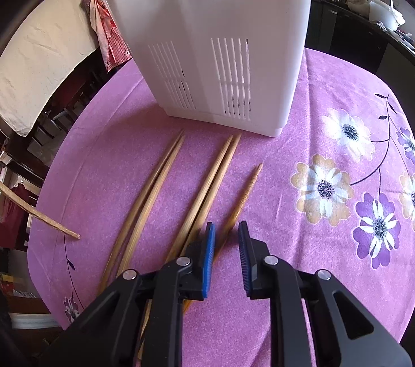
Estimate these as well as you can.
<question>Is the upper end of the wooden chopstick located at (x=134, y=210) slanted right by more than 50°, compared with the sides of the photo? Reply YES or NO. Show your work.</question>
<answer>Ends: upper (x=183, y=130); lower (x=99, y=295)
Result: NO</answer>
